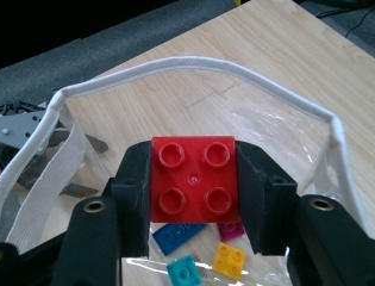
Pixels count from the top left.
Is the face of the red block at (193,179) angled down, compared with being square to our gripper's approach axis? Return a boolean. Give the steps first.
Normal (right, down, forward): (-0.01, -0.13, -0.99)
Fingers: (-0.07, -0.31, 0.95)
Result: false

